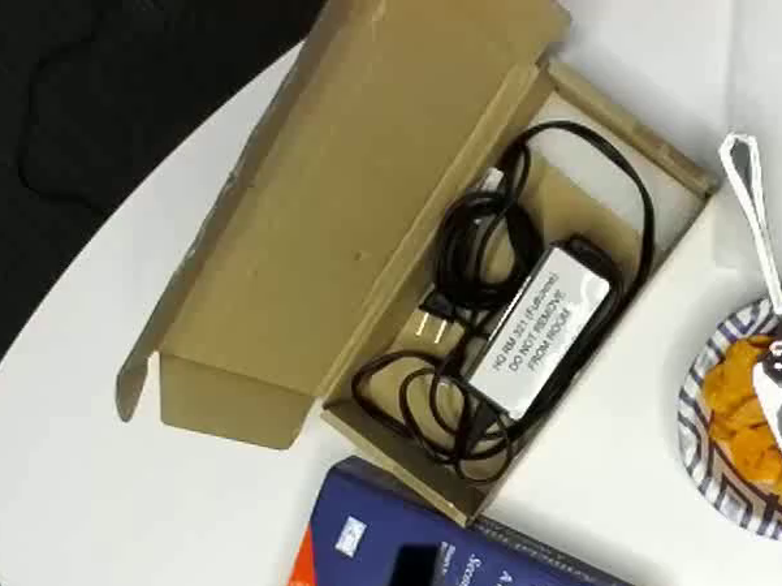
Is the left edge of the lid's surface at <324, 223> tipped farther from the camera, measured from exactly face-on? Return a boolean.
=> false
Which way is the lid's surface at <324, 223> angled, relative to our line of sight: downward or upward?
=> downward
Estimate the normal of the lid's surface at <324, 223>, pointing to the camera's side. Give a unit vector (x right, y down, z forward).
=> (0.56, 0.54, -0.63)
